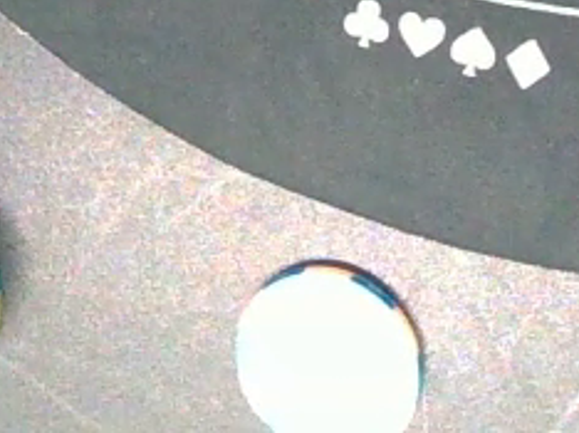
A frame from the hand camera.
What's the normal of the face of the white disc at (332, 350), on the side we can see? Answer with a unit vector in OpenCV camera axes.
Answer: x=-0.37, y=0.38, z=-0.85
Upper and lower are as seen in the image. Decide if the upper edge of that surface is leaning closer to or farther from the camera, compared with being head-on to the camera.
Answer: closer to the camera
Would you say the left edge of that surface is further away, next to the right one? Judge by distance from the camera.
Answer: yes
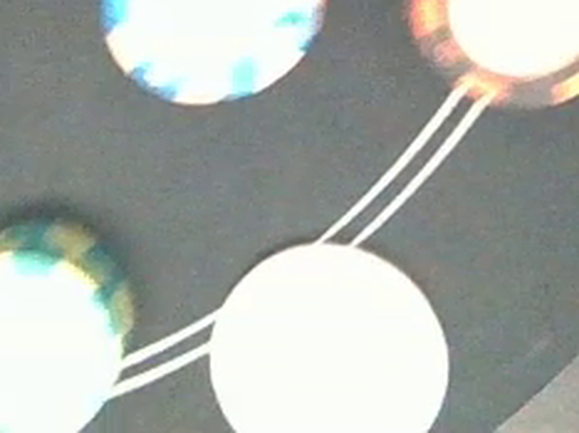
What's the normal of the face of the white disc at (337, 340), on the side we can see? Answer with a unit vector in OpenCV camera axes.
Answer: x=-0.05, y=0.28, z=-0.96
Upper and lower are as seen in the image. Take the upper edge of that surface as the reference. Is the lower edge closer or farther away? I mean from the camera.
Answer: farther away
